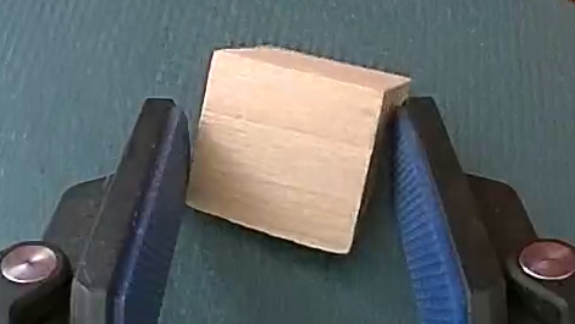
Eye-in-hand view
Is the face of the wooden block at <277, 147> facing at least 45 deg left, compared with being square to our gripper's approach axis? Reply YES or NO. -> NO
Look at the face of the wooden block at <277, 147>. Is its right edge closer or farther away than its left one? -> Closer.
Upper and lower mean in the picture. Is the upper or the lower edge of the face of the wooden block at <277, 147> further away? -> Lower.
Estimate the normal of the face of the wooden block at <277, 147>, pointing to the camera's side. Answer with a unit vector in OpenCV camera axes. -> (-0.38, 0.19, -0.91)
